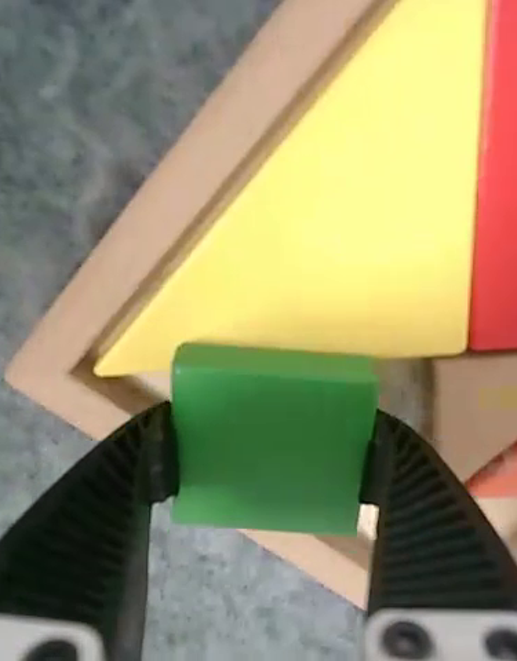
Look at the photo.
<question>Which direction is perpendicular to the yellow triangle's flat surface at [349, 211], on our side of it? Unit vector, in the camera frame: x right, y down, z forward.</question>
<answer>(-0.05, 0.44, -0.90)</answer>
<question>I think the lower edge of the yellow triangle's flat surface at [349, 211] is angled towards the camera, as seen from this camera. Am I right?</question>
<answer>No.</answer>
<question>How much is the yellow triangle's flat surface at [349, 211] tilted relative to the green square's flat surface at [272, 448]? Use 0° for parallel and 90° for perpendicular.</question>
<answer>2°.</answer>
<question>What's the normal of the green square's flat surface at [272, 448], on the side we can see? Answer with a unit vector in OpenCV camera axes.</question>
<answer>(-0.06, 0.42, -0.90)</answer>
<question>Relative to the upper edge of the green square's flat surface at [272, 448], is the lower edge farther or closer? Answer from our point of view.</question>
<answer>Farther.</answer>
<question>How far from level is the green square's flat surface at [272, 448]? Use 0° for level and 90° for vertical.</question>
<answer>2°.</answer>
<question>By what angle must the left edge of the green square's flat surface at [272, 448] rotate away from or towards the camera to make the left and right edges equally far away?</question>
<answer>Turn it towards the camera by 3°.</answer>
